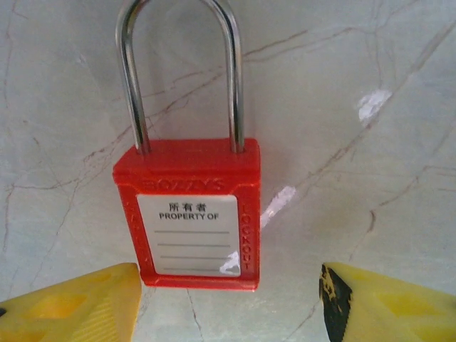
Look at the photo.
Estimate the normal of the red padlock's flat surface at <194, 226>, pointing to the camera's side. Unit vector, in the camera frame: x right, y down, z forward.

[-0.08, 0.47, -0.88]

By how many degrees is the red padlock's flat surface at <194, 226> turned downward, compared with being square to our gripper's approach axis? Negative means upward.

2

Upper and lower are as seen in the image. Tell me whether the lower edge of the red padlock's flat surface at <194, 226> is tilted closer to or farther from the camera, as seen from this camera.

Farther.

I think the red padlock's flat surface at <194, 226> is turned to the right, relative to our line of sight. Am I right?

No.

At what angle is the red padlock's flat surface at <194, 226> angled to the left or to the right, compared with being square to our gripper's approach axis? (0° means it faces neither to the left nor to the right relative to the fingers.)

5 degrees left.

